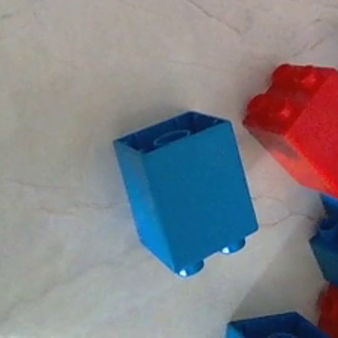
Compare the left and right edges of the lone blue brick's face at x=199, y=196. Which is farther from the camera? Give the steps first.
Normal (right, down, forward): x=0.35, y=0.17, z=-0.92
Result: right
